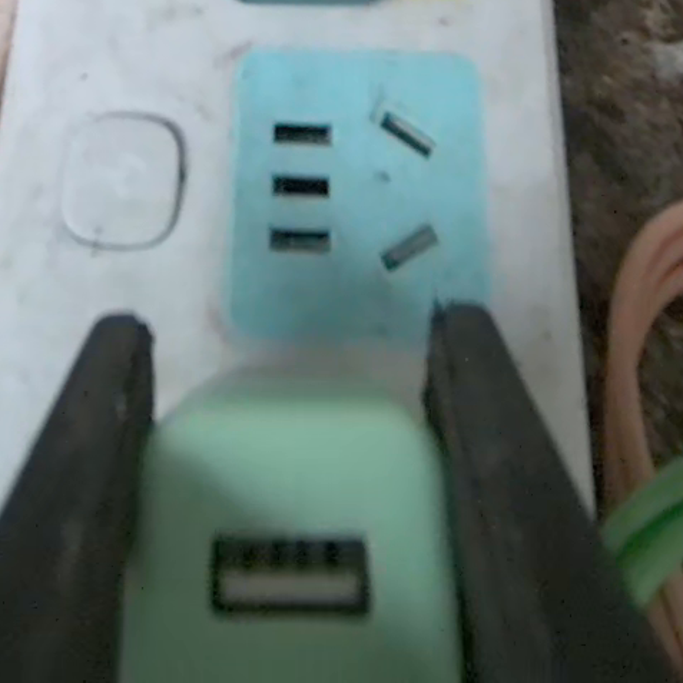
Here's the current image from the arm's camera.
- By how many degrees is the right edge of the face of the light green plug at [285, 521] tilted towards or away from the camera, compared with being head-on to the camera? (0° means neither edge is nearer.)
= towards by 3°
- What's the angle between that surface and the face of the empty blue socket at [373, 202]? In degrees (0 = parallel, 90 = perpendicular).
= 3°
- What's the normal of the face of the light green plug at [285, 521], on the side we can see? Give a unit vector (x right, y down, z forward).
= (0.00, -0.02, -1.00)
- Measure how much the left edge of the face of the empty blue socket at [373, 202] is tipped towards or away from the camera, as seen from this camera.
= towards by 4°
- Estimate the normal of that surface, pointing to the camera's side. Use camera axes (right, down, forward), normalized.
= (0.04, 0.02, -1.00)
